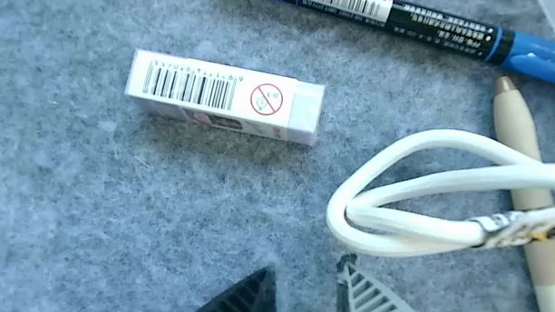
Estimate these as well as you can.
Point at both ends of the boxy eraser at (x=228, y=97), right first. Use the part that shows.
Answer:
(x=321, y=117) and (x=126, y=75)
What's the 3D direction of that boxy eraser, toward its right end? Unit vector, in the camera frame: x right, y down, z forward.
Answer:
[0.98, 0.20, -0.08]
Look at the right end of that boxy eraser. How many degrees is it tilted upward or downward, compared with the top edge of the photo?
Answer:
Down by 12 degrees.
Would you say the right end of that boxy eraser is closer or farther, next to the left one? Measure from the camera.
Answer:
Closer.
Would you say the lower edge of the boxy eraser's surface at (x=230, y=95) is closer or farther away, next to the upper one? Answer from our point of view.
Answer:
Closer.
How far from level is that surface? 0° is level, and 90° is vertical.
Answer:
2 degrees.
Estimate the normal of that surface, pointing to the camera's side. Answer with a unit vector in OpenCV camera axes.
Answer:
[-0.04, -0.20, -0.98]
